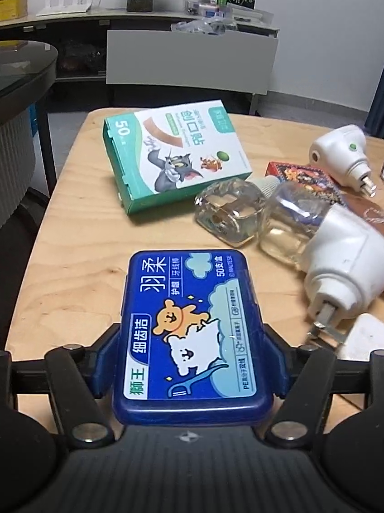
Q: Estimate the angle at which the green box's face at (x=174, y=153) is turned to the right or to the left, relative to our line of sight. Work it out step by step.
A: Normal (right, down, forward): (0.33, -0.21, -0.92)
Result: right by 19°
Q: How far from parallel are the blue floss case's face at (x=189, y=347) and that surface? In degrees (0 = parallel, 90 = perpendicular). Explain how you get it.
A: Normal (right, down, forward): (0.01, -0.69, -0.72)
Other normal: (0.33, -0.21, -0.92)
Result: 36°
